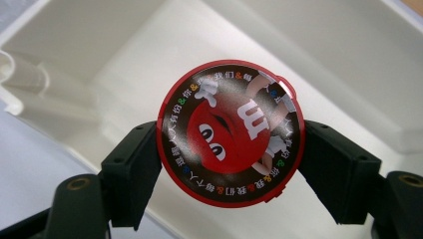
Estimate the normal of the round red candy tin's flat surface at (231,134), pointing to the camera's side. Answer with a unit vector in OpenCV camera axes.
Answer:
x=-0.02, y=0.01, z=-1.00
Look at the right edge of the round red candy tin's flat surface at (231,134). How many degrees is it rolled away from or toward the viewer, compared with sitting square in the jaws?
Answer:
Toward by 2°
